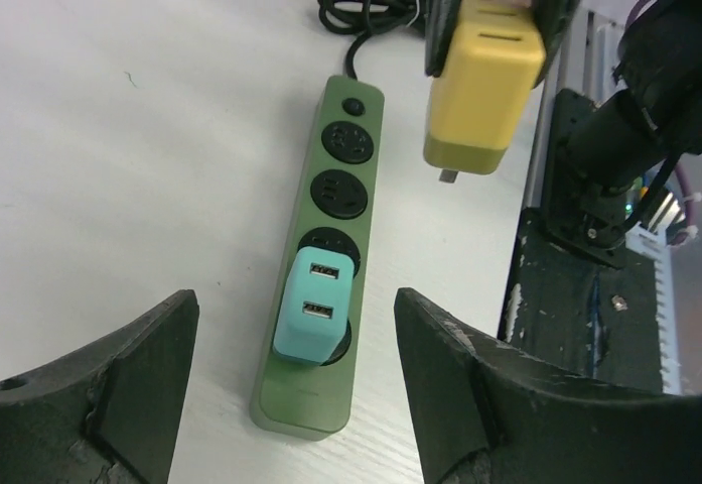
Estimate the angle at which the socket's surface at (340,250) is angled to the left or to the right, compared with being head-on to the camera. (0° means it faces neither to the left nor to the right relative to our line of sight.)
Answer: 19° to the right
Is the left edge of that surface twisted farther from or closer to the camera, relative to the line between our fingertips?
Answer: Closer to the camera
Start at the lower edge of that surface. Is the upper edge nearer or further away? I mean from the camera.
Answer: Further away
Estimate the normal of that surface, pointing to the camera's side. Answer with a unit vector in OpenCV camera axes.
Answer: [0.30, -0.49, -0.82]
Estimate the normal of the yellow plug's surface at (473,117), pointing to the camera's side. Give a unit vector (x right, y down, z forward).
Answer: [-0.13, 0.73, -0.67]
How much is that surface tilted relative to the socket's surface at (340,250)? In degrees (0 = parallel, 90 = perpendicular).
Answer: 81°
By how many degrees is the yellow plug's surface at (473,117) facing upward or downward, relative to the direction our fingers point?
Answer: 2° upward
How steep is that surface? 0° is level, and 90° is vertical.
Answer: 81°
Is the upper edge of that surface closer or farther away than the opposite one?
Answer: Closer
